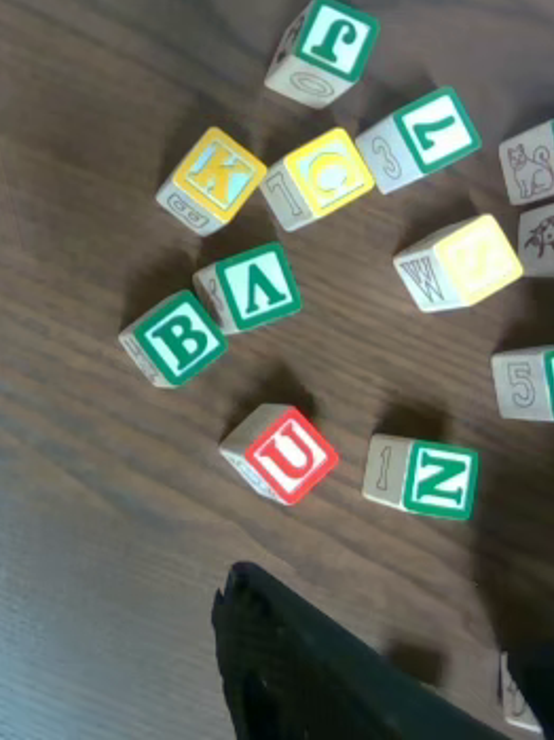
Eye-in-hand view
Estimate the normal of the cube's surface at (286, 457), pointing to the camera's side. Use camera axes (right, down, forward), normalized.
[0.36, -0.01, -0.93]
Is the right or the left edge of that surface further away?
The right edge.
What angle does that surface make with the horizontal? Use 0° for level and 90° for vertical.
2 degrees.
